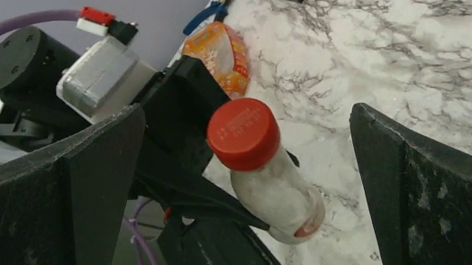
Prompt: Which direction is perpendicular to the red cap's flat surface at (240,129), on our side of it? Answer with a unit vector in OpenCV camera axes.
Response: [-0.28, -0.47, -0.83]

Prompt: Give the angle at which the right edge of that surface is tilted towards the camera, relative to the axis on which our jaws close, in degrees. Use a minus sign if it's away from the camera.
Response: 12

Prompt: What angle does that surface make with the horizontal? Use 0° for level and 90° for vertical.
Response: 25°

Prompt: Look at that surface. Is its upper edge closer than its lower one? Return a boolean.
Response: False

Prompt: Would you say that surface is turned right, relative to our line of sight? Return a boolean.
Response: False

